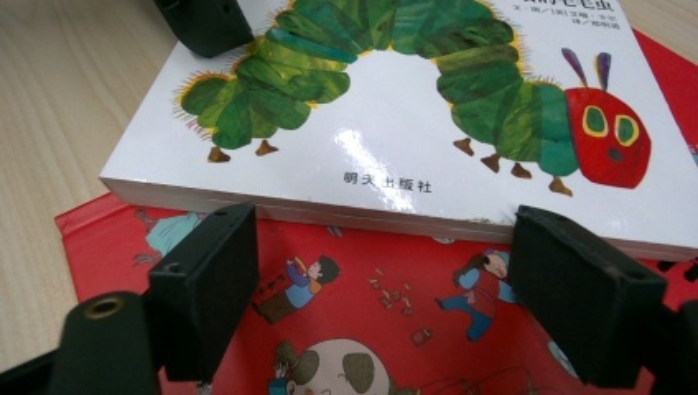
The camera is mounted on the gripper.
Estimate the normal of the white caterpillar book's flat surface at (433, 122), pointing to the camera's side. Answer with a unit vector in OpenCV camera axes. (0.03, -0.49, -0.87)
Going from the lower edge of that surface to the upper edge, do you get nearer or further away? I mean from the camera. further away
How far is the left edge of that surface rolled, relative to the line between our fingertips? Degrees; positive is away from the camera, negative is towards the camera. -1
